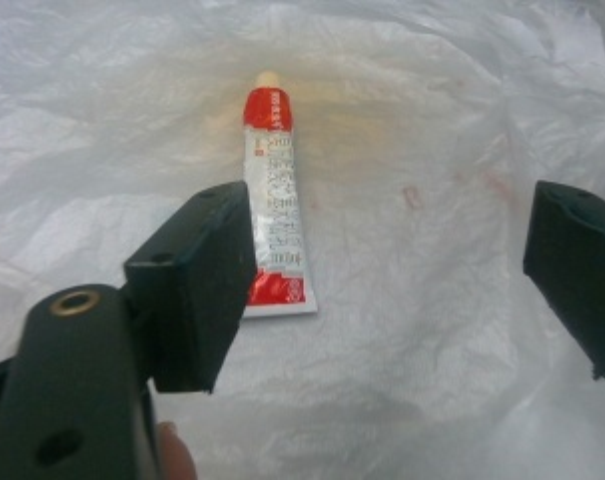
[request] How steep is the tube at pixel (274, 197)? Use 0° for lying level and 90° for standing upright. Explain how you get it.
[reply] Ends: upper (263, 72); lower (285, 315)
Axis, lower to upper (right, down, forward): (-0.11, -0.86, 0.50)
Up: (-0.03, -0.59, -0.81)
Result: 6 deg
